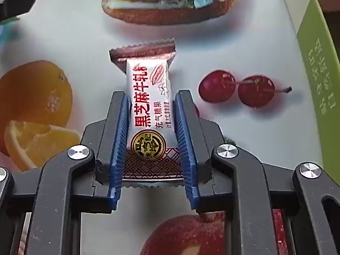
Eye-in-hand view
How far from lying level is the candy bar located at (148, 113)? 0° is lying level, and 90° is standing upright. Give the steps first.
Ends: lower (154, 184); upper (143, 43)
Axis, upper to lower (right, down, forward): x=0.10, y=0.95, z=-0.30
Up: x=-0.12, y=-0.24, z=-0.96
Result: 3°
